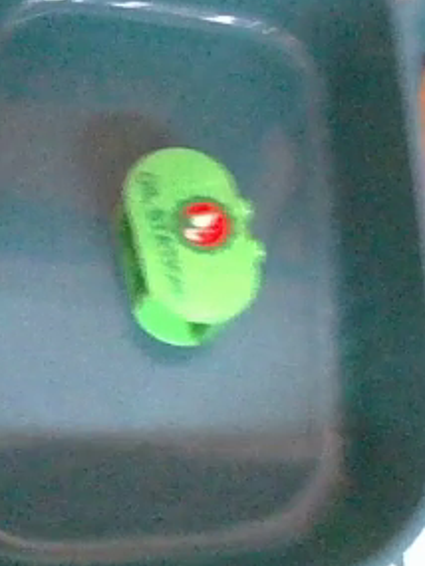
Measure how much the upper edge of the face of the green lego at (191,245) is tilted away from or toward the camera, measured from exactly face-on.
21° away from the camera.
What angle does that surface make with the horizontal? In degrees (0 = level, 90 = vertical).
1°.
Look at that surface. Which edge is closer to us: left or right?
The left edge.
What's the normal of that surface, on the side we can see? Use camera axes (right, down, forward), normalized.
x=0.20, y=-0.31, z=-0.93
